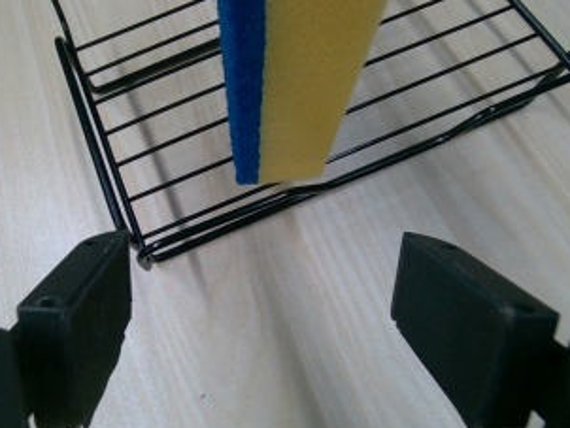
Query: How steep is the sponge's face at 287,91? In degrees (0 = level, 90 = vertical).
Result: 84°.
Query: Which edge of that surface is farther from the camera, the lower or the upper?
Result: The lower edge.
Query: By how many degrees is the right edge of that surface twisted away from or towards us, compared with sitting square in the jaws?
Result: 1° away from us.
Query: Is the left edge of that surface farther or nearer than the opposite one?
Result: Nearer.
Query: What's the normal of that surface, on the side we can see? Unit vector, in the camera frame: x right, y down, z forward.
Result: (0.08, 0.89, -0.46)
